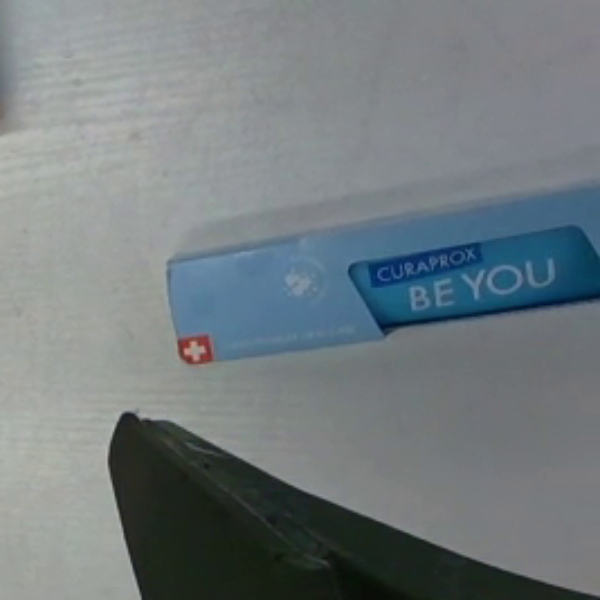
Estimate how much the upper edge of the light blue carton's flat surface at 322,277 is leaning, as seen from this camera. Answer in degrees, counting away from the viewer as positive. -6
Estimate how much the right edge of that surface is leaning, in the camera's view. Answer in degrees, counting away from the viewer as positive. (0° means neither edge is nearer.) 2
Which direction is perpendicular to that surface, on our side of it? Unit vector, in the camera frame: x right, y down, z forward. [0.02, 0.13, -0.99]
